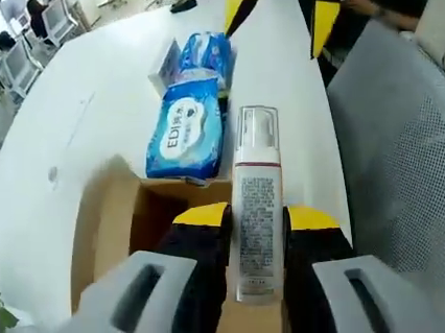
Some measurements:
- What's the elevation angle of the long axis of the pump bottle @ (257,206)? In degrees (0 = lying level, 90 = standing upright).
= 3°.
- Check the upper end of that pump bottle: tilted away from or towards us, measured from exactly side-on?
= Away.
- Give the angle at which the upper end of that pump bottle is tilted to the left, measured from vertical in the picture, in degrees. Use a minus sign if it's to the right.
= 0
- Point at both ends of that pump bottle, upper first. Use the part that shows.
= (256,105) and (257,304)
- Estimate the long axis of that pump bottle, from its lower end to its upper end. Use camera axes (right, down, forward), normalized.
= (0.07, -0.94, 0.33)
